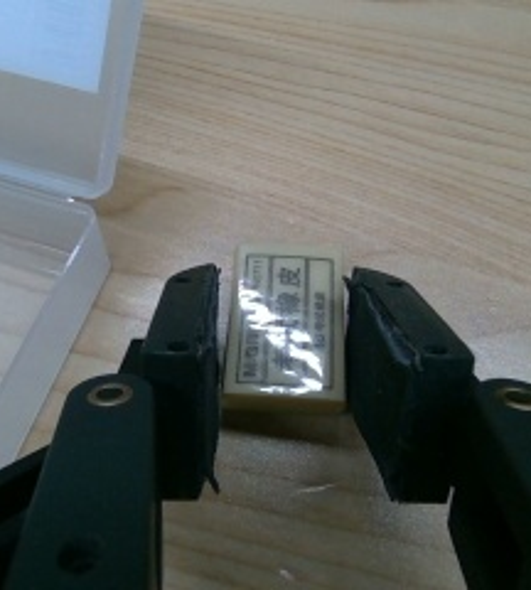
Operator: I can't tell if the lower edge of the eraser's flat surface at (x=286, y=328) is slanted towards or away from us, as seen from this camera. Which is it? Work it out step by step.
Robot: Normal (right, down, forward): x=0.05, y=-0.46, z=-0.88
Result: towards
